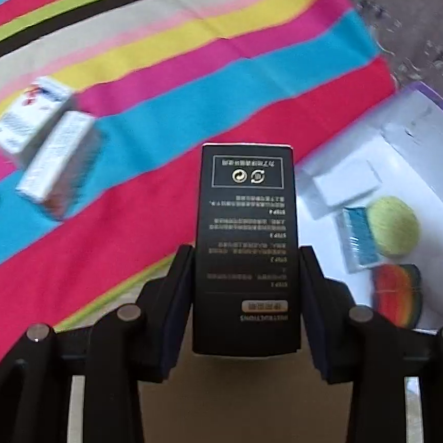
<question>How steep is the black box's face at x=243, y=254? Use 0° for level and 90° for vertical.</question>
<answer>8 degrees</answer>
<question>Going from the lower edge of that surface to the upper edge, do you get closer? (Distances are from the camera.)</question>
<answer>Nope</answer>
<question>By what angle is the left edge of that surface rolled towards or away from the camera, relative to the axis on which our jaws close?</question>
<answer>Towards the camera by 6 degrees</answer>
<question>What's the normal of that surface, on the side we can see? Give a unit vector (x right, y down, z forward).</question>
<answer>x=0.04, y=-0.26, z=-0.96</answer>
